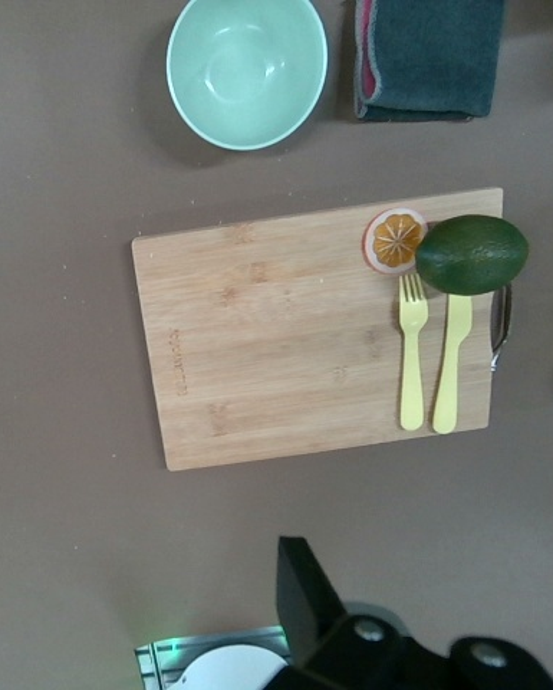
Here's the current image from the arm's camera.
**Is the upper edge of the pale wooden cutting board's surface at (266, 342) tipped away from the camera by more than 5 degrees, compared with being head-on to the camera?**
no

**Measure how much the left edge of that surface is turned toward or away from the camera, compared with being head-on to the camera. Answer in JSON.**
{"direction": "toward", "degrees": 12}

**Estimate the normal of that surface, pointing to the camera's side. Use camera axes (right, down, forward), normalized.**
x=0.21, y=0.33, z=-0.92

